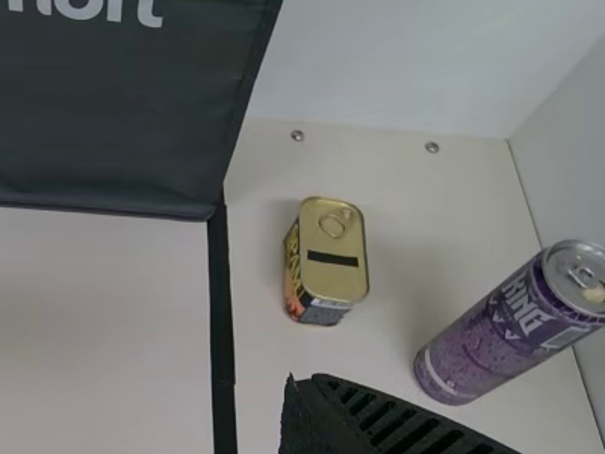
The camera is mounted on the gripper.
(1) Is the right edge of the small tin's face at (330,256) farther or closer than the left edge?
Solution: Farther
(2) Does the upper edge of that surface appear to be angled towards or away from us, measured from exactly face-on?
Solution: Away from us
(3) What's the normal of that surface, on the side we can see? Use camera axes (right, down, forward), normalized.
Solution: [0.27, -0.60, -0.75]
